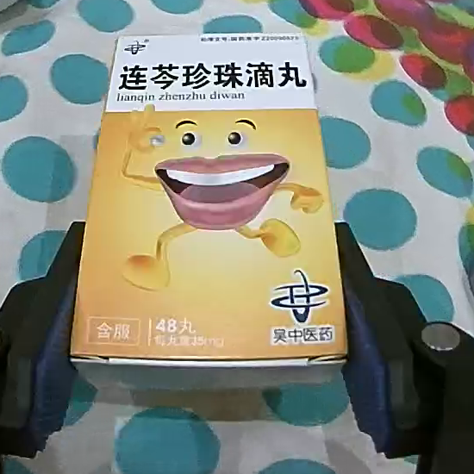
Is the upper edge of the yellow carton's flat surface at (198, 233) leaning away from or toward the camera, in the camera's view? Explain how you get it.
Normal (right, down, forward): x=0.03, y=-0.44, z=-0.90
Result: away from the camera

